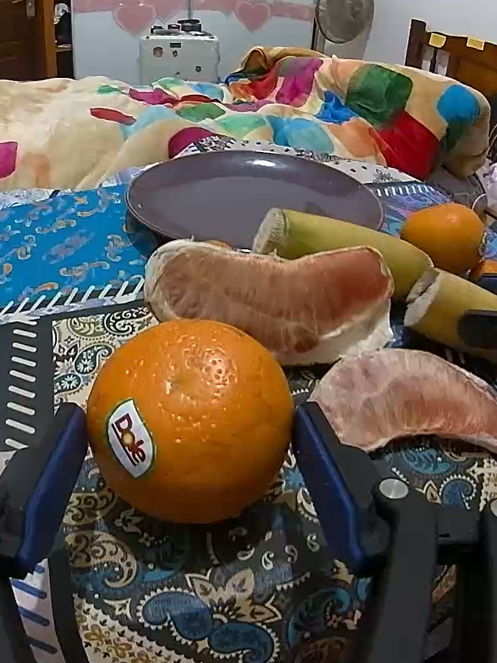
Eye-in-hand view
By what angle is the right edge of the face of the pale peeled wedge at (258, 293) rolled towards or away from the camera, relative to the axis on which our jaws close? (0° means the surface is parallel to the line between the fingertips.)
9° towards the camera
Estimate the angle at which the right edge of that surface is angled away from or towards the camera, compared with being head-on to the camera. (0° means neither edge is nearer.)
1° away from the camera
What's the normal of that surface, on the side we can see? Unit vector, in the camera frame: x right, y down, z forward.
[0.00, 0.16, -0.99]
